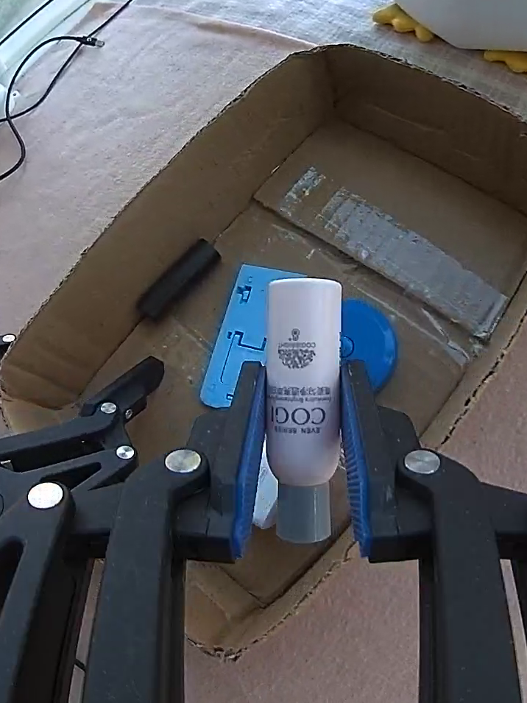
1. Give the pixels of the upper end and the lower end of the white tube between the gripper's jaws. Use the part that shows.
(304, 278) and (304, 542)
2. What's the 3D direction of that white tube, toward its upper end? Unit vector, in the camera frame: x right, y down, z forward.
(-0.01, -0.99, -0.16)
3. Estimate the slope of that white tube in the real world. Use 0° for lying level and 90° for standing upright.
24°
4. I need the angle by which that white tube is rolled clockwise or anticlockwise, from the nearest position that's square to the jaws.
0°
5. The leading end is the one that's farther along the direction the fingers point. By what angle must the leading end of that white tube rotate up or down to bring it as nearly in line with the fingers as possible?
turn it down by 73°
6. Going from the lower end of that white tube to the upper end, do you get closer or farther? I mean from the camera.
closer
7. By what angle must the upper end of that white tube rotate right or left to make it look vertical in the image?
0°
